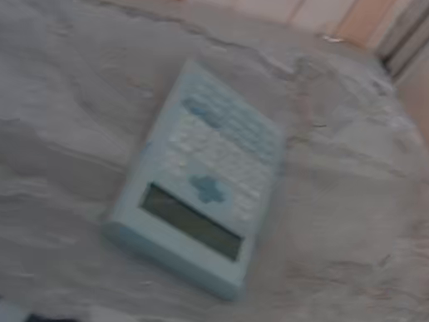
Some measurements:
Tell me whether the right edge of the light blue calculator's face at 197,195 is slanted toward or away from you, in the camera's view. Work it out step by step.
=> Normal (right, down, forward): (0.47, -0.59, -0.65)
Result: Away
